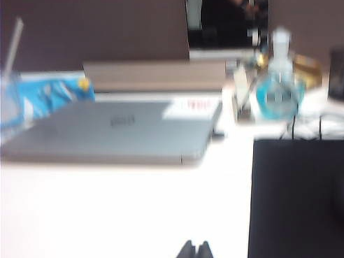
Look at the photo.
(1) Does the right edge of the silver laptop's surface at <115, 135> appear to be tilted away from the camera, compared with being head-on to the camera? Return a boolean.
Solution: false
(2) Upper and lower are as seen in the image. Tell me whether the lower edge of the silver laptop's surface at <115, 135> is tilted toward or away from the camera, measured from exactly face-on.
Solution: toward the camera
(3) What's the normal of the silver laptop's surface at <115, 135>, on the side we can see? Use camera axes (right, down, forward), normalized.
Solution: (-0.13, -0.90, -0.42)
